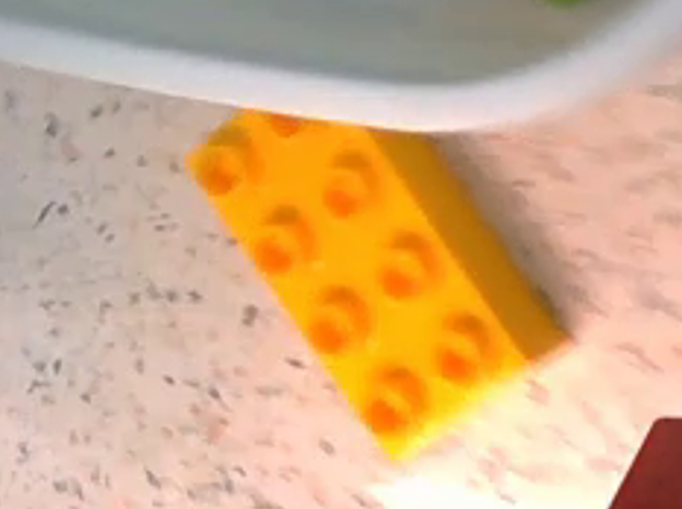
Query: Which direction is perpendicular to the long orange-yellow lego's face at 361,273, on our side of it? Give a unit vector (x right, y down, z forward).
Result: [-0.53, 0.13, -0.84]
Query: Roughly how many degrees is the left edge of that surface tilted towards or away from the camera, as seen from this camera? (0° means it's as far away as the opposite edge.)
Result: away by 32 degrees
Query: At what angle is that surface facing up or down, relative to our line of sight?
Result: down by 10 degrees
